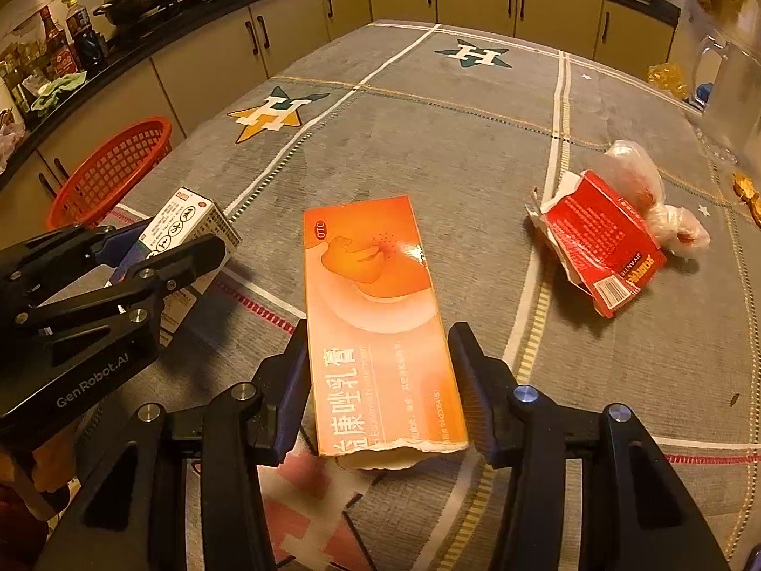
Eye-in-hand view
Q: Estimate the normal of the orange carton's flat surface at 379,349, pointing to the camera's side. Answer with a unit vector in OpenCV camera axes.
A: (0.03, -0.49, -0.87)
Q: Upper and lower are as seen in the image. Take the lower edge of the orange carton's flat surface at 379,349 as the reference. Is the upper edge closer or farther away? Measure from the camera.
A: farther away
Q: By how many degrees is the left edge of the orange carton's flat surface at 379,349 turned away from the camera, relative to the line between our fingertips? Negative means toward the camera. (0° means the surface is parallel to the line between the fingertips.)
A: -2
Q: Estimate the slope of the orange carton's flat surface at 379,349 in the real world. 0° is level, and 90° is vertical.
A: 6 degrees
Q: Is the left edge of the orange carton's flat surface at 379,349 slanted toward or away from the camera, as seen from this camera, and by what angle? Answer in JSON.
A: {"direction": "toward", "degrees": 2}
